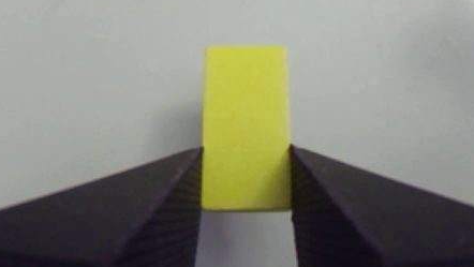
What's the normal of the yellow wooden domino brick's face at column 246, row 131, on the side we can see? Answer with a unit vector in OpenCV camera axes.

[-0.02, -0.24, -0.97]

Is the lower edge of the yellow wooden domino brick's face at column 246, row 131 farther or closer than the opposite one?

closer

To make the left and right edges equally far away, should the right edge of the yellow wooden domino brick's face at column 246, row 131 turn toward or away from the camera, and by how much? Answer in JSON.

{"turn": "none", "degrees": 0}

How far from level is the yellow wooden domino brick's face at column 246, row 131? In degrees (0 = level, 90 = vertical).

8 degrees

